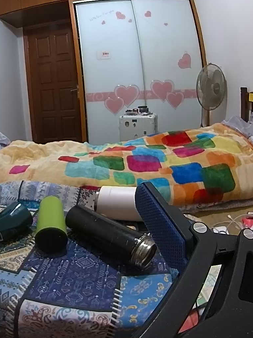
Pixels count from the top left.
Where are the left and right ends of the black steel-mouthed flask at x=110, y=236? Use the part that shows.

x=69, y=210 and x=151, y=260

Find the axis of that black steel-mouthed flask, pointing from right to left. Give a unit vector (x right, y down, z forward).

[-0.79, -0.24, 0.56]

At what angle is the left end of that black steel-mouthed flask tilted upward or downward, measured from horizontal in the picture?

up by 31°

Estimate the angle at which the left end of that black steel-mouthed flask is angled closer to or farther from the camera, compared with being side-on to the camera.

farther by 32°

